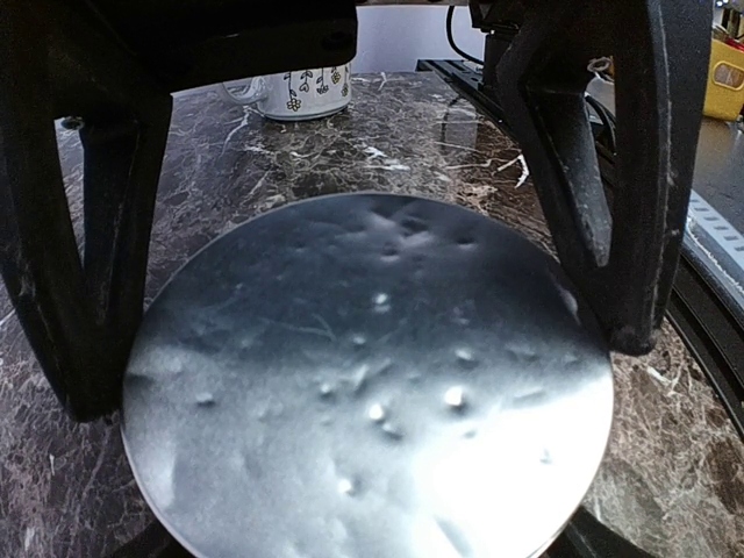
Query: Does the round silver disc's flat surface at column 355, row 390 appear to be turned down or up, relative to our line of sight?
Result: up
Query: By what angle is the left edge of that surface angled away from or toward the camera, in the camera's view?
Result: 4 degrees away
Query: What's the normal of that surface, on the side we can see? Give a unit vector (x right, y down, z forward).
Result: x=-0.03, y=-0.69, z=-0.73
